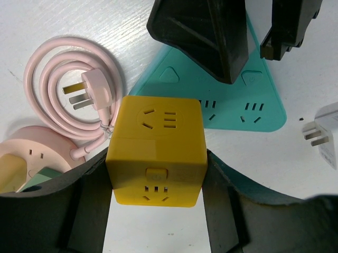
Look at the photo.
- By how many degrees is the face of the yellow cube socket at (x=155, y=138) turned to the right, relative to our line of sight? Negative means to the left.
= 0
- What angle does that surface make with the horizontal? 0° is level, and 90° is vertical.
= 72 deg.
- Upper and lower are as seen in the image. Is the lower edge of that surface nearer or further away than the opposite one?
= Nearer.
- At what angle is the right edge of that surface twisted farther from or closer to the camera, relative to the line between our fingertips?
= 3 deg farther.
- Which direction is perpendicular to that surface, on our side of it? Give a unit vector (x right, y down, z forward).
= x=0.05, y=-0.69, z=-0.72
